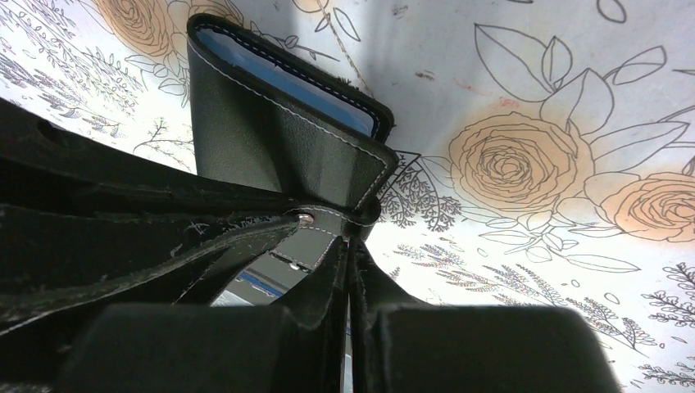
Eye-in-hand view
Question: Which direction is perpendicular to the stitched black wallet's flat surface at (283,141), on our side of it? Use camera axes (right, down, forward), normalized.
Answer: [-0.42, 0.68, -0.60]

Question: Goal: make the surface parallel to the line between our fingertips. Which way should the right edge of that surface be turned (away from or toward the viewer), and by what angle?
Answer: turn it away from the viewer by 24 degrees

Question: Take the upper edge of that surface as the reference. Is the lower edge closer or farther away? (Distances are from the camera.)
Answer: farther away

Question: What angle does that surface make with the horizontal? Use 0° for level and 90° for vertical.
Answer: 1 degree

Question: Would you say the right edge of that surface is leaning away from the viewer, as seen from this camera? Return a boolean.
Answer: false

